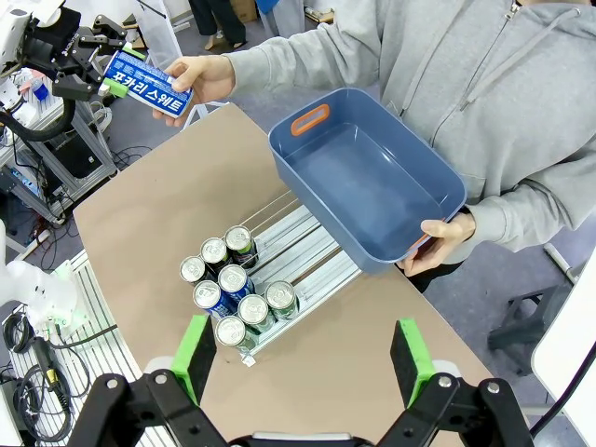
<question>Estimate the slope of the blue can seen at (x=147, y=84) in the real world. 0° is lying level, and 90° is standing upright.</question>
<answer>55 degrees</answer>
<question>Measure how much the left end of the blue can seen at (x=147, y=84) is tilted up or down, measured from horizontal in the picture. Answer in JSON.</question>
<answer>{"direction": "up", "degrees": 37}</answer>
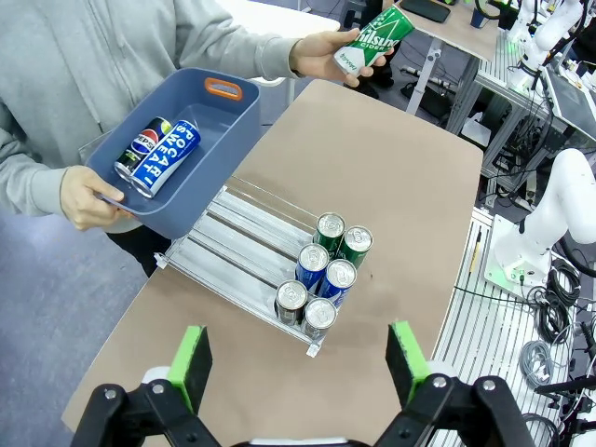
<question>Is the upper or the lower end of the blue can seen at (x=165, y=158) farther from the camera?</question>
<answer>the upper end</answer>
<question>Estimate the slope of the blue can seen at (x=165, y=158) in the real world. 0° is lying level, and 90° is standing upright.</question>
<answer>4 degrees</answer>
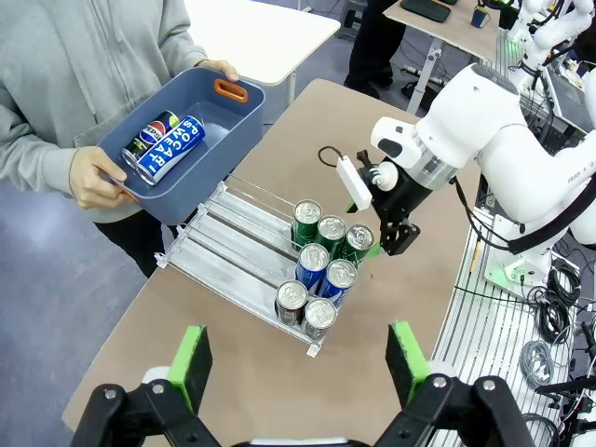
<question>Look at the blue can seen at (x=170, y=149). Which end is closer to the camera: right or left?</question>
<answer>the left end</answer>
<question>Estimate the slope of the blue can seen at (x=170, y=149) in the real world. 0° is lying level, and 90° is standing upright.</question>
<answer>1 degree</answer>
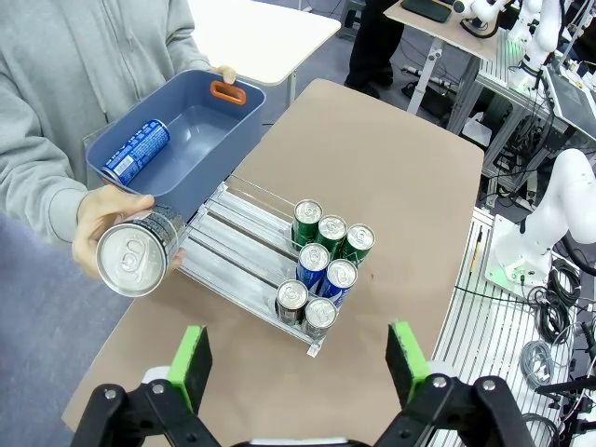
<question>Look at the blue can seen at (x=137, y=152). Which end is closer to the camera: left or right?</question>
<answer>the left end</answer>
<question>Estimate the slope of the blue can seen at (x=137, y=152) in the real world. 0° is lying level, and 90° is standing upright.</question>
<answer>3 degrees</answer>
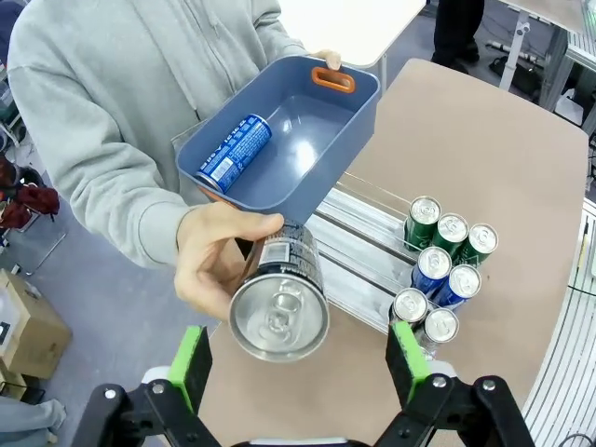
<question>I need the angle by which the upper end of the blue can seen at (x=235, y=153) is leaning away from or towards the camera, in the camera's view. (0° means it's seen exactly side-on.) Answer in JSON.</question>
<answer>{"direction": "away", "degrees": 22}</answer>
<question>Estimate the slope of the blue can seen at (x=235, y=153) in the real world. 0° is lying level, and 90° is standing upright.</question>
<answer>1 degree</answer>
